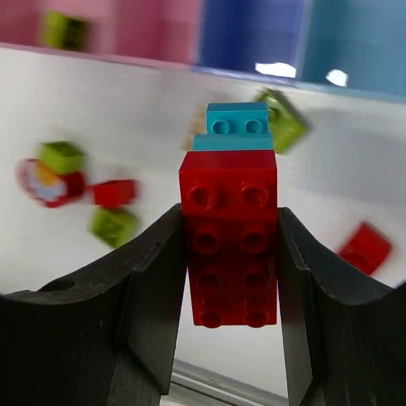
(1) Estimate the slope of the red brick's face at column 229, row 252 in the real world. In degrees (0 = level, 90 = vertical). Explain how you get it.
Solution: Normal (right, down, forward): (-0.13, 0.44, -0.89)
Up: (-0.43, 0.24, -0.87)
Result: 20 deg.
